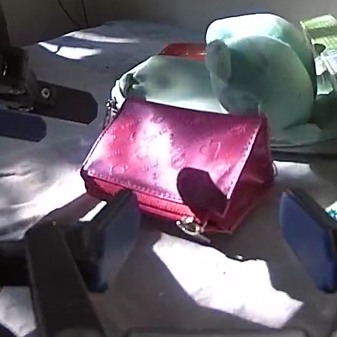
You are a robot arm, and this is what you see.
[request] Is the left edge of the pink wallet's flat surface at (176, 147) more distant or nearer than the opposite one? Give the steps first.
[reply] Normal (right, down, forward): (-0.39, -0.44, -0.81)
Result: More distant
